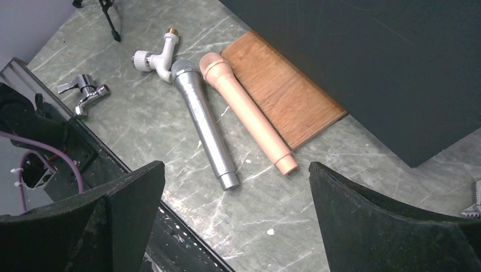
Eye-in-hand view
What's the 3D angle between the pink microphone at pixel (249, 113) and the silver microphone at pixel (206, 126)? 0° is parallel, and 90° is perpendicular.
12°
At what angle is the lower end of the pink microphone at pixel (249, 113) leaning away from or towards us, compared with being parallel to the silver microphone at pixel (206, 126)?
0°
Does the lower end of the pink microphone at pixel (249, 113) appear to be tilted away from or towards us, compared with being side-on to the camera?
towards
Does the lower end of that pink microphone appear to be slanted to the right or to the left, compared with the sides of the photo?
right
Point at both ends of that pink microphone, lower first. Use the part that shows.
(292, 170) and (204, 55)
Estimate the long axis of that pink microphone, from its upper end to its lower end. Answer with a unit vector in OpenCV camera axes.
(0.56, 0.77, -0.31)
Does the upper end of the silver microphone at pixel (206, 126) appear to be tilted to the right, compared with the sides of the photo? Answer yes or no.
no
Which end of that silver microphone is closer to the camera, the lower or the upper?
lower
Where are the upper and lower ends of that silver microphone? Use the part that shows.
(180, 59) and (230, 189)
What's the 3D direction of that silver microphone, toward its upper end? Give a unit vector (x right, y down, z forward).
(-0.37, -0.88, 0.29)
